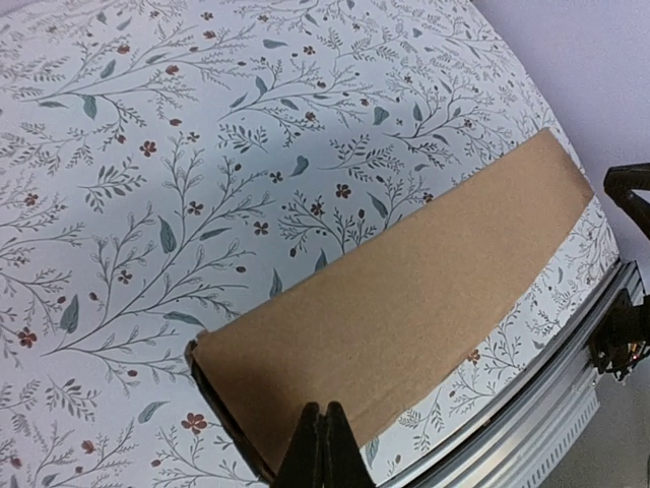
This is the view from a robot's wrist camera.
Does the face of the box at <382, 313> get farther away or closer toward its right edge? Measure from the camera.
farther away

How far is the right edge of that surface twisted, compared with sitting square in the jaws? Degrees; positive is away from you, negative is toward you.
15

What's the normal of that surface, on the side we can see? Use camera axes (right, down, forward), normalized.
(0.26, -0.33, -0.91)

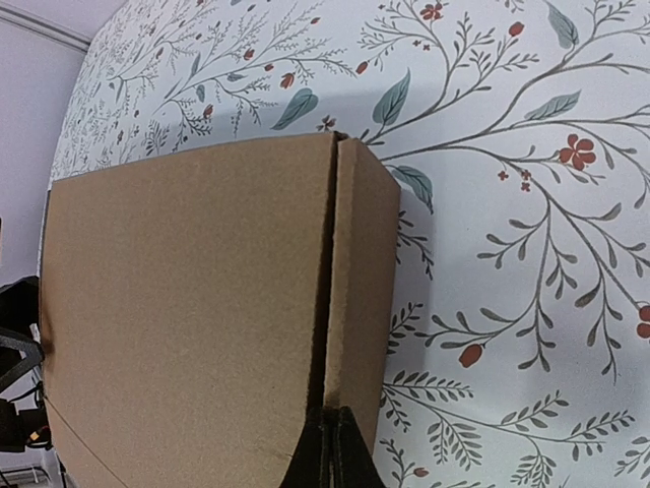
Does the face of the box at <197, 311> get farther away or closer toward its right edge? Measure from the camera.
closer

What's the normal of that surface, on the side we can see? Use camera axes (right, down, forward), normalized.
(-0.46, -0.10, -0.88)

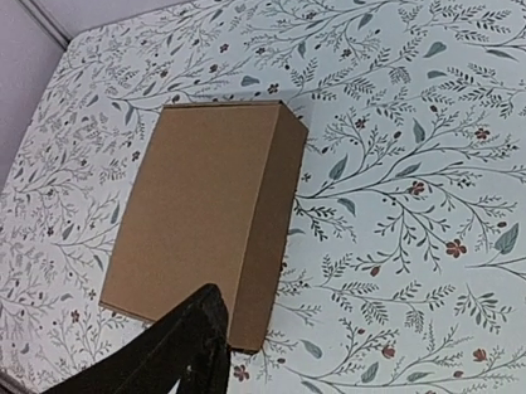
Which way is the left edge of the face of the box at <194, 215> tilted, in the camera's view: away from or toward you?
away

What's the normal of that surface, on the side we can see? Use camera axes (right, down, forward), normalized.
(-0.46, -0.38, -0.80)

